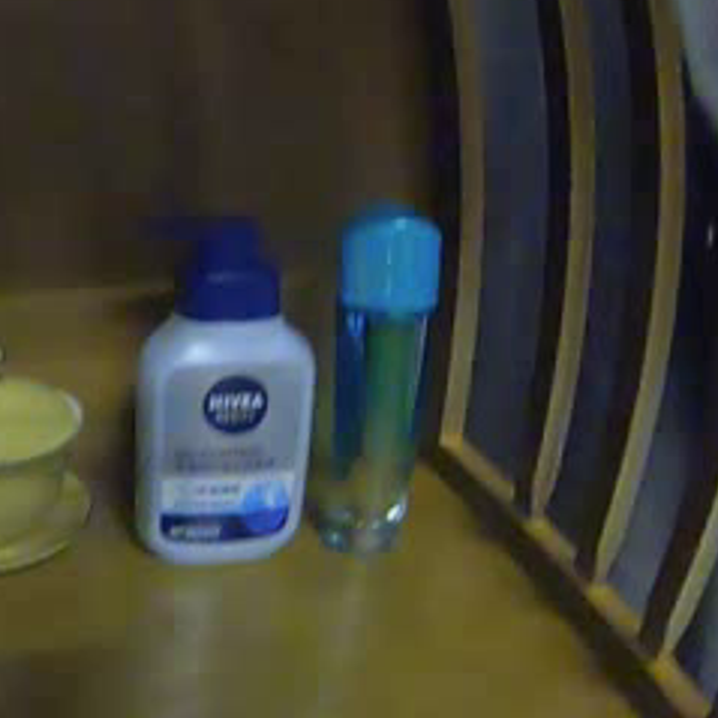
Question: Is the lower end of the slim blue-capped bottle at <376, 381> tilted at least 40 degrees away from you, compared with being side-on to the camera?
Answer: No

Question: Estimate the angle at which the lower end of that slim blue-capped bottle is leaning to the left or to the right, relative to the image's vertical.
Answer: 7 degrees to the left

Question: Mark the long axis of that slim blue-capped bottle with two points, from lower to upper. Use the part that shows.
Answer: <348, 552> and <388, 210>

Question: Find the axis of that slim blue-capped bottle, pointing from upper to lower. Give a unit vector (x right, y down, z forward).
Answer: (-0.10, 0.92, 0.39)

